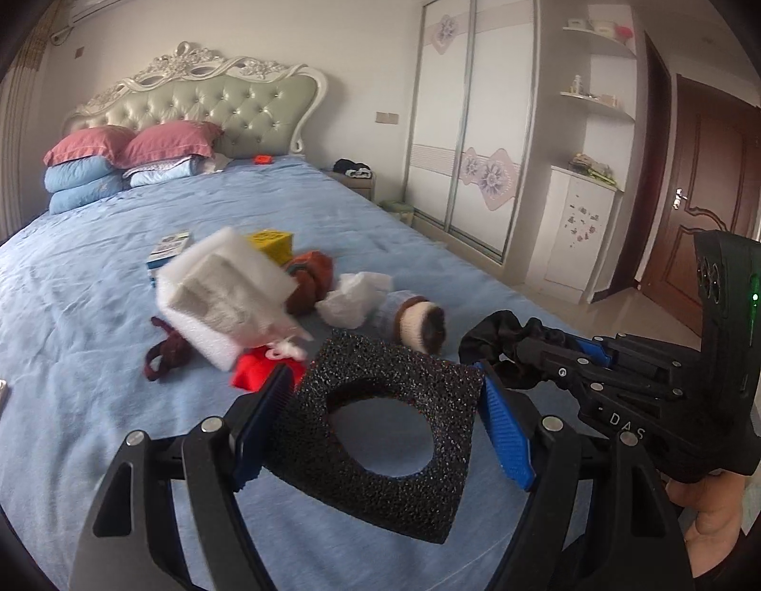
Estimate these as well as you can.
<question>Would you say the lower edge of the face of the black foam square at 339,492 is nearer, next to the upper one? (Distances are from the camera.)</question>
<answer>Yes</answer>
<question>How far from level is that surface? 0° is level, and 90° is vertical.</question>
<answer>9°</answer>
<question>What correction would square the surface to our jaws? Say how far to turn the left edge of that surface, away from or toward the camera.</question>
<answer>Turn it 1° away from the camera</answer>
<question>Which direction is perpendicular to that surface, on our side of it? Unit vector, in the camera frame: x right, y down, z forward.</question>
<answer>x=0.03, y=-0.78, z=-0.63</answer>
